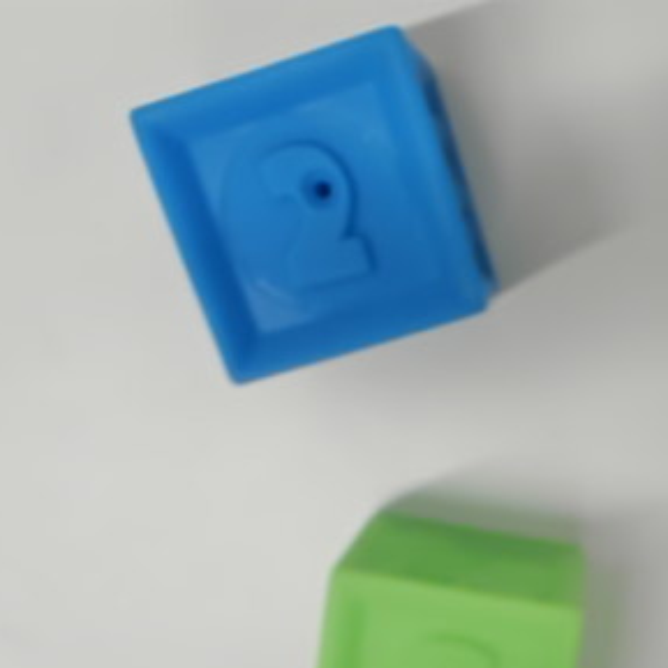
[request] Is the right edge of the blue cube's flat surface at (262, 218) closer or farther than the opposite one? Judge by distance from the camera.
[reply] Closer.
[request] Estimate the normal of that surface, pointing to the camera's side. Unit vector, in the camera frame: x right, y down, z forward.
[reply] [-0.19, 0.12, -0.97]
